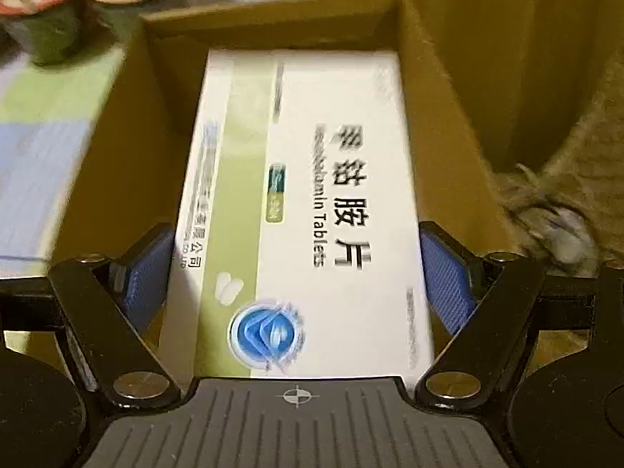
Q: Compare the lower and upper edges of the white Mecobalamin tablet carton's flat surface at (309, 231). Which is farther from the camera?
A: Upper.
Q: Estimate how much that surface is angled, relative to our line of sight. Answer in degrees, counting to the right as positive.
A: 4
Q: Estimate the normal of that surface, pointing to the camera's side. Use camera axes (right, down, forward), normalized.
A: x=0.07, y=-0.38, z=-0.92
